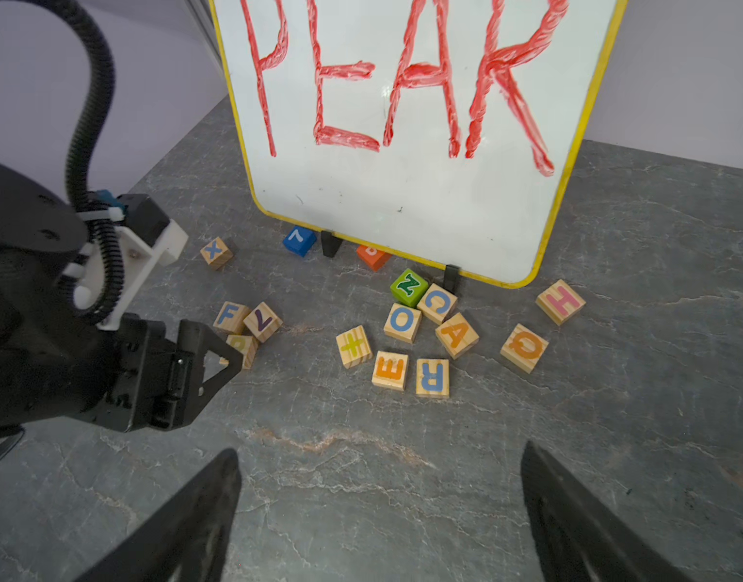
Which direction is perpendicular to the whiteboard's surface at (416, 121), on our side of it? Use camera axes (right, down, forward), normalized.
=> [-0.47, 0.54, -0.70]
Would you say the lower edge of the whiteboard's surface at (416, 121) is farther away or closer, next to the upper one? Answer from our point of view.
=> farther away
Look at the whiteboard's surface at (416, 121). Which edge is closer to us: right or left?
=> right
